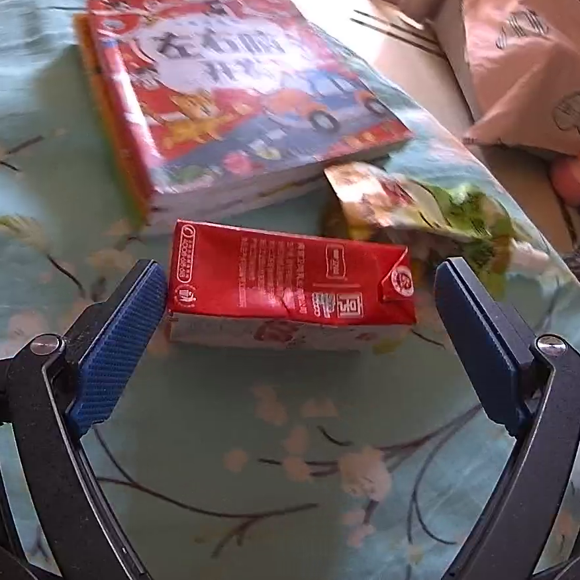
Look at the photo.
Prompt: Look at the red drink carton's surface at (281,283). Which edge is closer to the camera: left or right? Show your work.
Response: Normal (right, down, forward): x=0.24, y=-0.31, z=-0.92
Result: Left.

